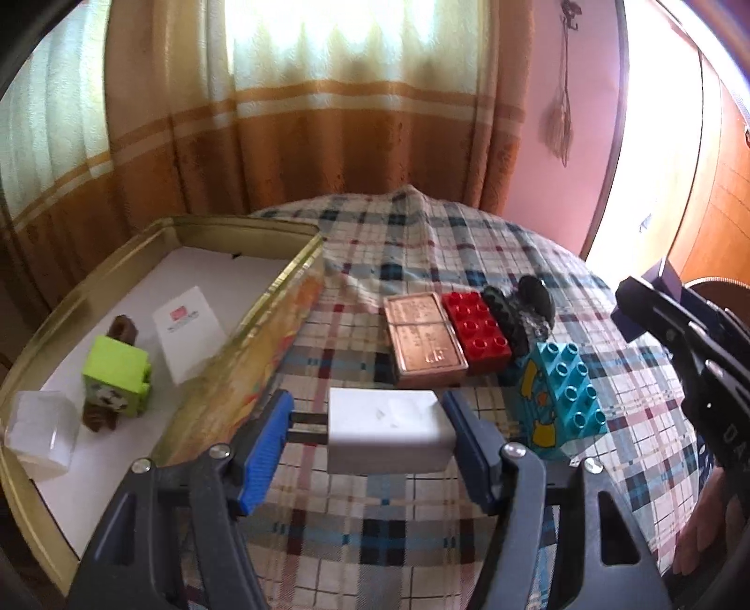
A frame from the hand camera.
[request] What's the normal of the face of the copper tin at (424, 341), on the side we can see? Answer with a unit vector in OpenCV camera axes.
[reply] (-0.01, -0.76, -0.65)
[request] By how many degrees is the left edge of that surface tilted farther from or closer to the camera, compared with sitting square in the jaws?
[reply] farther by 3 degrees
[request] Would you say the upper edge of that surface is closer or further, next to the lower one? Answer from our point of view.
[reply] further
